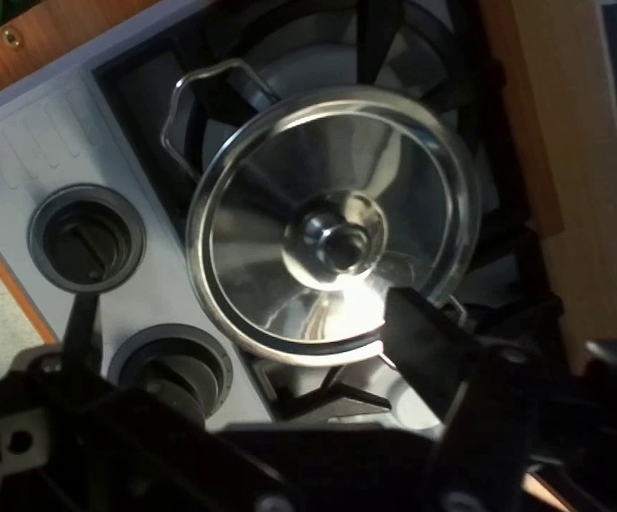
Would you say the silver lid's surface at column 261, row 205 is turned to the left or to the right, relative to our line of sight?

to the right

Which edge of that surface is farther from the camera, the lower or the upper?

the lower edge

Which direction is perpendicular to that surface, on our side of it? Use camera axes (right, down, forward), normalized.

(0.32, 0.36, -0.87)

